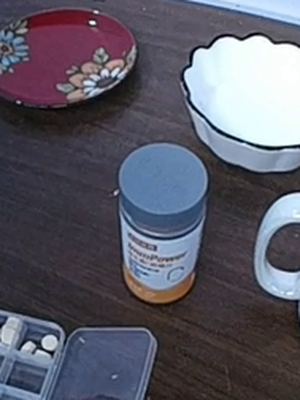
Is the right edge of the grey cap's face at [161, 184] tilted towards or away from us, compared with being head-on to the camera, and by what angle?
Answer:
away by 1 degree
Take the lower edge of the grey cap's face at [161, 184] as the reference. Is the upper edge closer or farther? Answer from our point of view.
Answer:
farther
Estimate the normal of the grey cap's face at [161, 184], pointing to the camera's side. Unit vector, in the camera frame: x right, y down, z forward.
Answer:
[-0.01, -0.61, -0.79]
